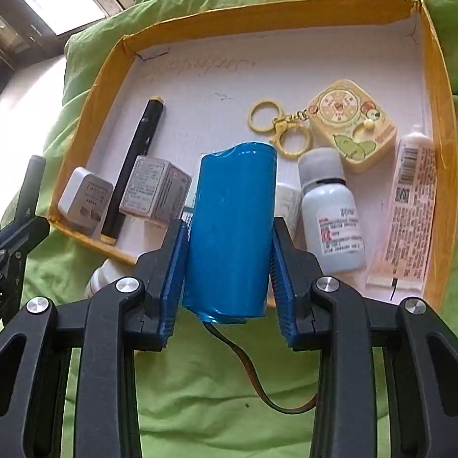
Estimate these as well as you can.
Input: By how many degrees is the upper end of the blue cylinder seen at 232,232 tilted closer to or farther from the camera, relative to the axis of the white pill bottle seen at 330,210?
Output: 11° closer to the camera
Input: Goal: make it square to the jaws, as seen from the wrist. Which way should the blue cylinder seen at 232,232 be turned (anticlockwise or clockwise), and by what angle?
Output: Turn it 6° anticlockwise
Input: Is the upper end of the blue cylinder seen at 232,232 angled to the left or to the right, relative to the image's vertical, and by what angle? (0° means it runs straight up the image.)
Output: 5° to the right
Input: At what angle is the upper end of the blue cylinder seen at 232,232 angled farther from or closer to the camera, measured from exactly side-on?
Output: 7° farther from the camera
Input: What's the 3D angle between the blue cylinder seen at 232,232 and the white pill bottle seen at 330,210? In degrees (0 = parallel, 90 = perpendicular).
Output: 14°
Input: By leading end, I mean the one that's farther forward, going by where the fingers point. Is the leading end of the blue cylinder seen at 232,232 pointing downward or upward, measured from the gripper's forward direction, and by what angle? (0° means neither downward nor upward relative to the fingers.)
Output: 54° upward
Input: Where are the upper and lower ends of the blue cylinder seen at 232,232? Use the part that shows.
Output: 239,140 and 223,323
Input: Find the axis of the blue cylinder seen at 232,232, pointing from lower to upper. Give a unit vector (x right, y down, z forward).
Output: (0.09, -0.99, 0.12)
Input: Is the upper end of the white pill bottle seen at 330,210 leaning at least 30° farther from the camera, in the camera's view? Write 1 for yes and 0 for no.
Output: 0
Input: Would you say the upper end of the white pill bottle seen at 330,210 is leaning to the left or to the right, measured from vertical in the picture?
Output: To the left
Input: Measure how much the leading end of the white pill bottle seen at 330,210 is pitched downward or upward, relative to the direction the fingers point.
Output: 42° upward
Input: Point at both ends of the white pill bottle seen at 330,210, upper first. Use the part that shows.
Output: 316,148 and 340,273
